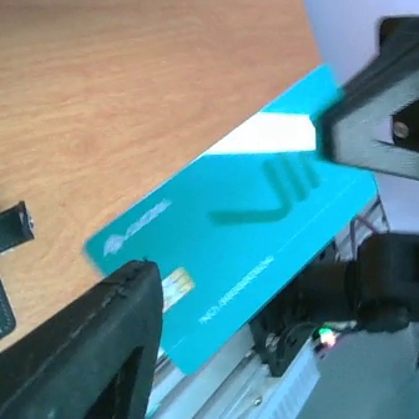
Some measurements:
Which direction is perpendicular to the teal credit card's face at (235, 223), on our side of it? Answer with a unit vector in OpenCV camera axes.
(0.42, 0.22, -0.88)

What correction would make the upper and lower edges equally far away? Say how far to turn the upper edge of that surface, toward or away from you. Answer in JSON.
{"turn": "away", "degrees": 16}

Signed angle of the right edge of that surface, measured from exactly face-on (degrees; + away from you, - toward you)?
29

